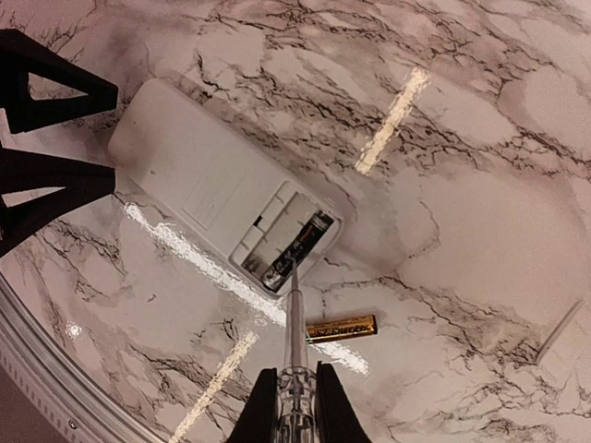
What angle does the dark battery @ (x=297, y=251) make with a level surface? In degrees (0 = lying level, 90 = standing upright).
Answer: 2°.
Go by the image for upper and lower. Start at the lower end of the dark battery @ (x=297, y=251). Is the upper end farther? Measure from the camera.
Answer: No.
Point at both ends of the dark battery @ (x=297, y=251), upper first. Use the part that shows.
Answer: (x=328, y=215) and (x=265, y=287)
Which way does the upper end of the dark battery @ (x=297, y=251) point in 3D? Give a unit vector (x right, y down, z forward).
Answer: [0.64, -0.76, -0.15]
